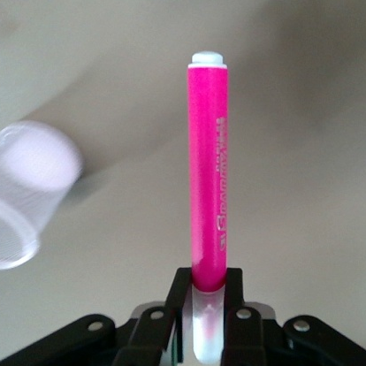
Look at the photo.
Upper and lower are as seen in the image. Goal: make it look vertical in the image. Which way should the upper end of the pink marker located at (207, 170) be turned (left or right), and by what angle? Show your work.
Ends: upper (205, 51); lower (210, 291)
Result: turn it 1° right
